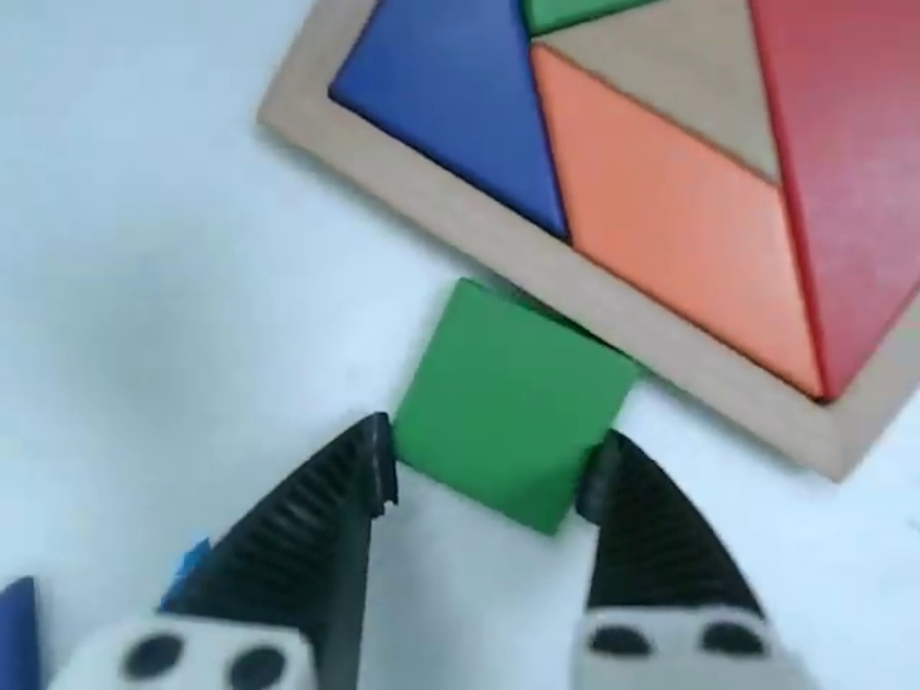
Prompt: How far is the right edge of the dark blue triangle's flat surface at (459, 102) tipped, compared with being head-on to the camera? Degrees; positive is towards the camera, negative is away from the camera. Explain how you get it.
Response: Normal (right, down, forward): [-0.09, 0.13, -0.99]
Result: 6

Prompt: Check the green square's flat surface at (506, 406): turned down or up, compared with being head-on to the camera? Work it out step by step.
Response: Normal (right, down, forward): [-0.14, 0.14, -0.98]
Result: down

